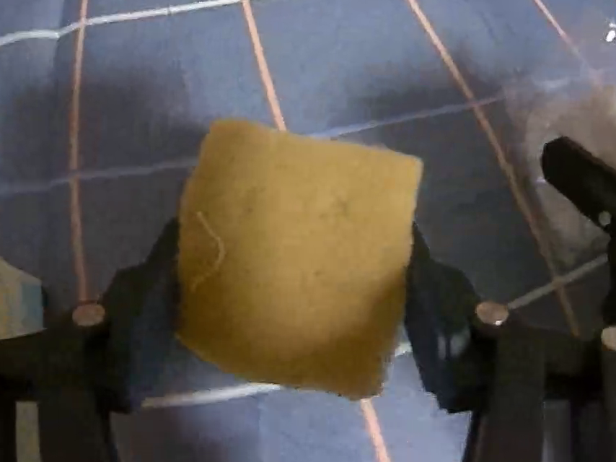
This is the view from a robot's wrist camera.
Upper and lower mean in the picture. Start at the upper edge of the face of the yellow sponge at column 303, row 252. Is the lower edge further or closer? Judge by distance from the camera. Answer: closer
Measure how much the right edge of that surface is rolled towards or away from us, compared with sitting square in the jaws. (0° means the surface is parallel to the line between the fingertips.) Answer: away from us by 1 deg
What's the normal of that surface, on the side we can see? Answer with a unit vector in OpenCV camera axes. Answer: x=0.06, y=-0.30, z=-0.95
